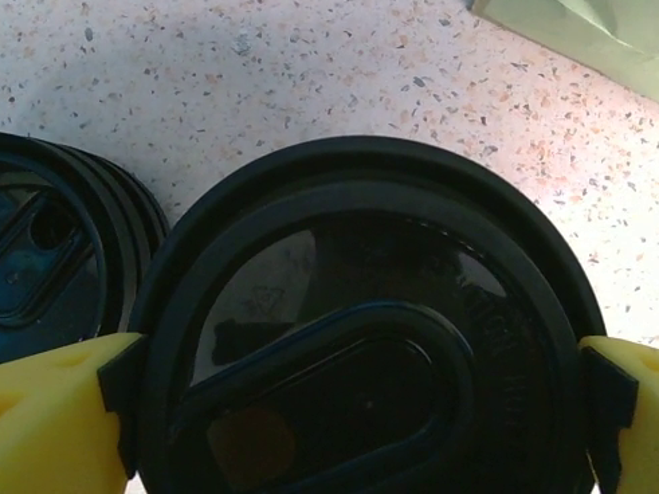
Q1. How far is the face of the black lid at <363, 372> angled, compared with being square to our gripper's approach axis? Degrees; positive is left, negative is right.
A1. -2

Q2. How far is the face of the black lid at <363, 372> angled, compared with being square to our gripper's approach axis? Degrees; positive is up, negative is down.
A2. 29

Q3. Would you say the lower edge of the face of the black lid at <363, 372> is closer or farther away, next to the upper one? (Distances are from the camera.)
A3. farther away

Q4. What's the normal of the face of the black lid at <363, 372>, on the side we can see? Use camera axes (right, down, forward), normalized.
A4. [-0.03, 0.12, -0.99]

